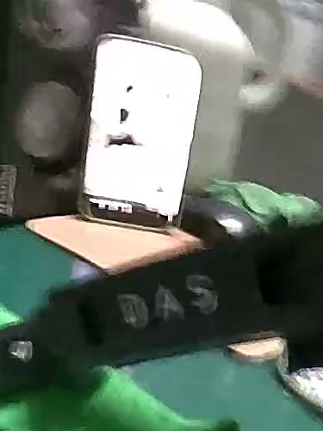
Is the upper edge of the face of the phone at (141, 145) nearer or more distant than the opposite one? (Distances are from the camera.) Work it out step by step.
Normal (right, down, forward): x=0.27, y=0.25, z=-0.93
Result: Nearer.
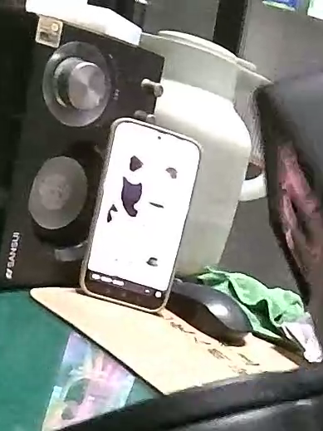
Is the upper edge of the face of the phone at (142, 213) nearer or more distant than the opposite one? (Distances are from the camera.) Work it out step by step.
Normal (right, down, forward): x=0.27, y=0.14, z=-0.95
Result: Nearer.
